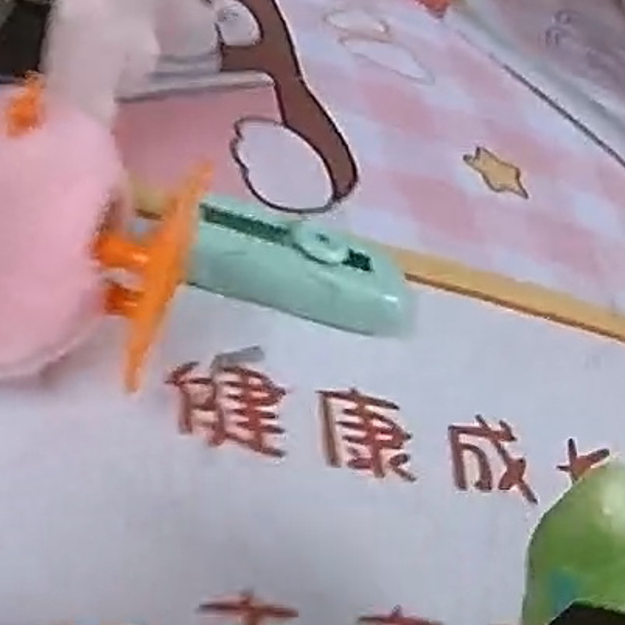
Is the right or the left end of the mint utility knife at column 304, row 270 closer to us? the left end
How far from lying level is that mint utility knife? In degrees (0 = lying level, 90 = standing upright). 1°
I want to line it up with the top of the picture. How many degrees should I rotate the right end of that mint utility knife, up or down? turn it 19° up
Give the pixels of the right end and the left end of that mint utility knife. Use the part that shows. column 414, row 309 and column 192, row 234
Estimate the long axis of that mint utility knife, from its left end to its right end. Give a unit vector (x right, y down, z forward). x=0.90, y=0.29, z=0.33
